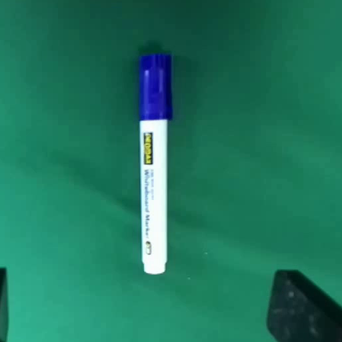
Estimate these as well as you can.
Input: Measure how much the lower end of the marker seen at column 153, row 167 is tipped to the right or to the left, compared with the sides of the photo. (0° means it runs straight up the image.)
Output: 1° to the left
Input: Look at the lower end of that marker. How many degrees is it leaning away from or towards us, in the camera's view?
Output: 7° away from us
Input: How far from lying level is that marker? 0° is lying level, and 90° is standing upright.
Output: 0°
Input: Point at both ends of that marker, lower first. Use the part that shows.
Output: column 152, row 273 and column 154, row 54
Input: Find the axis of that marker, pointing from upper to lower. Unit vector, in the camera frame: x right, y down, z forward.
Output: x=0.00, y=0.99, z=0.13
